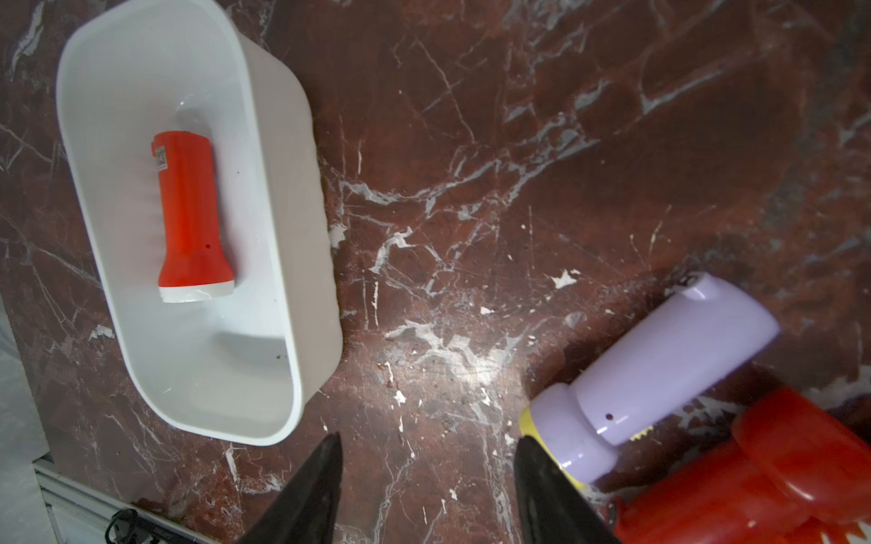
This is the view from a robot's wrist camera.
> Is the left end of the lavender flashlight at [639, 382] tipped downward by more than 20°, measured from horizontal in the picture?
Yes
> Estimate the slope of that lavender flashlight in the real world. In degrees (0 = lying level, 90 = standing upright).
6°
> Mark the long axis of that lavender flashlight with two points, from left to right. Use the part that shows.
[547, 452] and [751, 296]
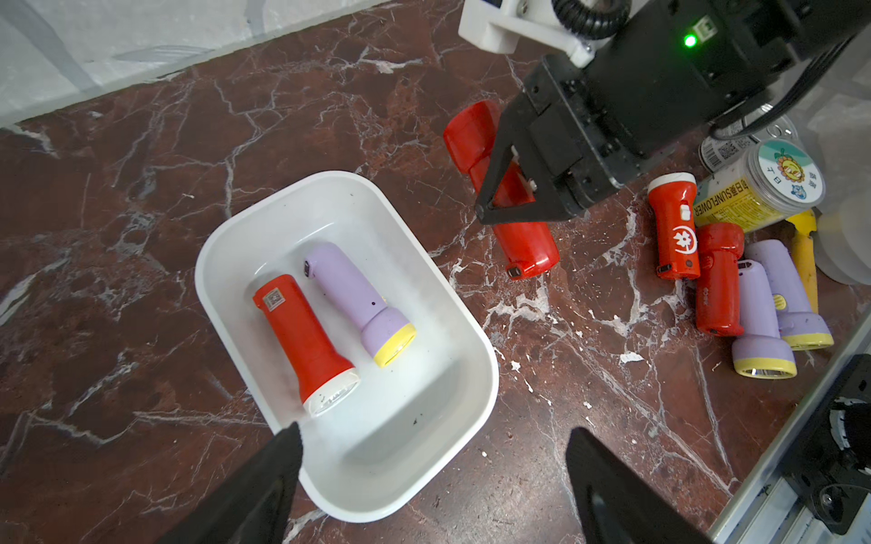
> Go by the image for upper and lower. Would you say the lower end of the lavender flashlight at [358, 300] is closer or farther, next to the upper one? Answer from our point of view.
Closer
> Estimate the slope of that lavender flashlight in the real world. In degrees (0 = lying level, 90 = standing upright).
8°
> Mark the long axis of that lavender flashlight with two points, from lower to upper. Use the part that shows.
[401, 351] and [313, 248]
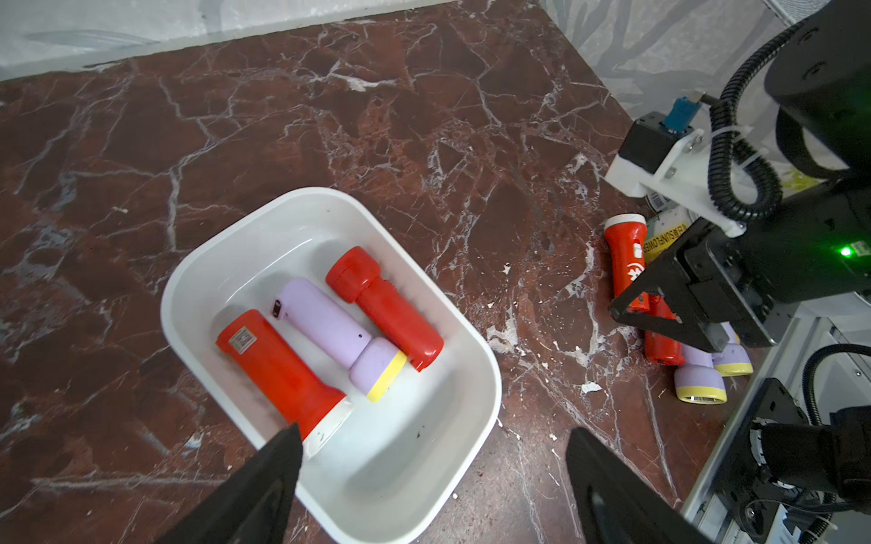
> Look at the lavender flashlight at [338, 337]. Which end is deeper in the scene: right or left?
Left
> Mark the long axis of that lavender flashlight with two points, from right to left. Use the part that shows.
[391, 384] and [282, 288]
